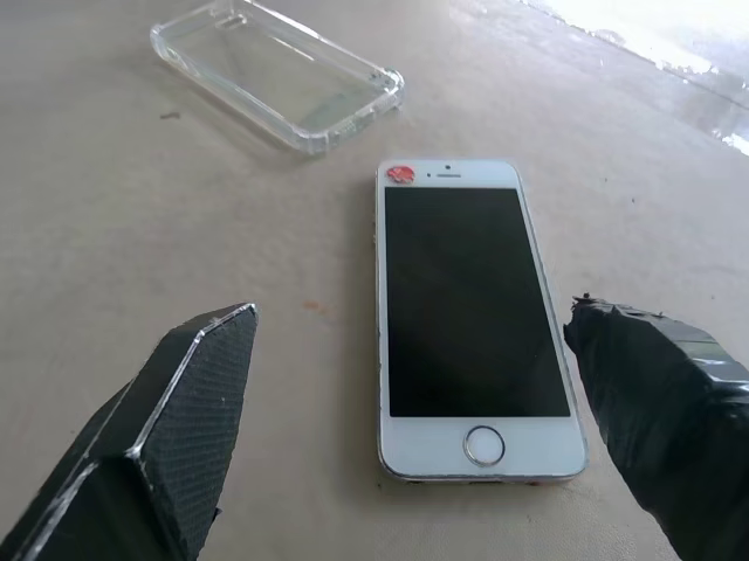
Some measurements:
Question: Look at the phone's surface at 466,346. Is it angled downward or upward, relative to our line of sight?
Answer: up

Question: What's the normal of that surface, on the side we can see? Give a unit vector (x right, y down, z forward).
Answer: [0.02, -0.56, -0.83]

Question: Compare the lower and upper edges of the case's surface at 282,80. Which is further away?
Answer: upper

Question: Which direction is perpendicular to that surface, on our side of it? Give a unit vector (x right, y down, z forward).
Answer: [0.02, -0.54, -0.84]

